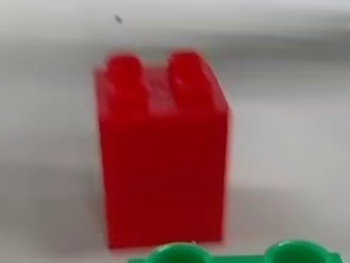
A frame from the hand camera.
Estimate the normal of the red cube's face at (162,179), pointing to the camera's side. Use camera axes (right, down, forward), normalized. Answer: (0.09, 0.33, -0.94)
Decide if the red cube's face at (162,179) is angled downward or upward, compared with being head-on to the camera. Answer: downward
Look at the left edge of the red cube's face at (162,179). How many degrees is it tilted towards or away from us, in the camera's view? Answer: towards us by 4 degrees
